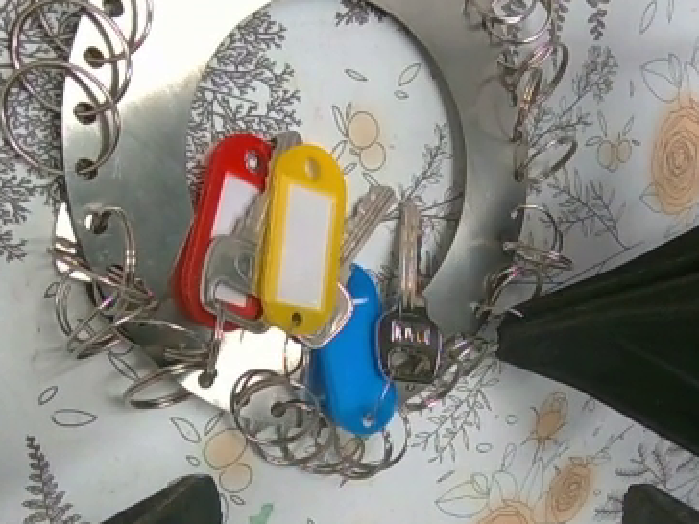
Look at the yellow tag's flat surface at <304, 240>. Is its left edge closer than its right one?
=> yes
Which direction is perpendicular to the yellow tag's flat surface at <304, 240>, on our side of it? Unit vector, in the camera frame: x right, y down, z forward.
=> (0.64, -0.06, -0.77)
